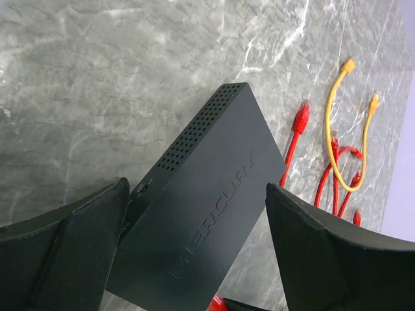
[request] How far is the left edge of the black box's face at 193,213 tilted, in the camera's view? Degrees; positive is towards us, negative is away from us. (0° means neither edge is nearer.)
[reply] 40
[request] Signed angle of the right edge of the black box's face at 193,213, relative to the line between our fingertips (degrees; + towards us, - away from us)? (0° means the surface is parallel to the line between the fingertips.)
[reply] -41
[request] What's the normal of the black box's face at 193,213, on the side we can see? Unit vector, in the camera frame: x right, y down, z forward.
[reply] (0.66, 0.10, -0.75)
